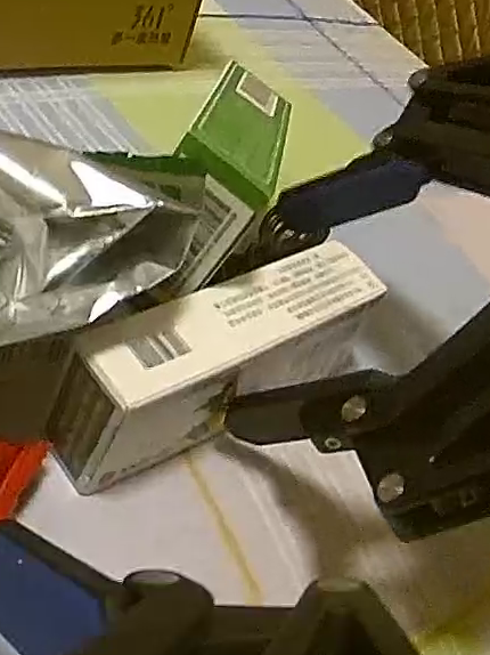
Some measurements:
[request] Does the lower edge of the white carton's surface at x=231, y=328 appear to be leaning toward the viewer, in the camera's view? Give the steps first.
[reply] Normal (right, down, forward): (0.44, -0.64, -0.63)
Result: yes
